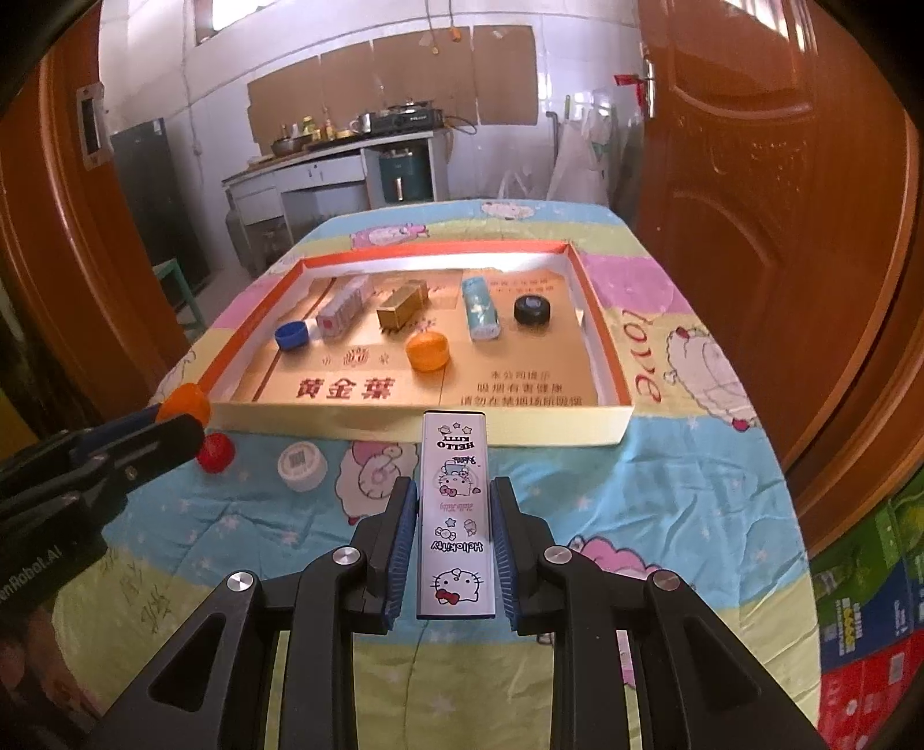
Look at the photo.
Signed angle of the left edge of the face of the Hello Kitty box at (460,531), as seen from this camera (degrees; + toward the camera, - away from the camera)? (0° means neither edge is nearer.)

5

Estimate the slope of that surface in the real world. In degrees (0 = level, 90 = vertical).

12°

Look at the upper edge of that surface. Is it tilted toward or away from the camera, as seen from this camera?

away

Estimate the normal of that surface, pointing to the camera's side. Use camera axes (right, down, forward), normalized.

(0.09, -0.63, -0.77)

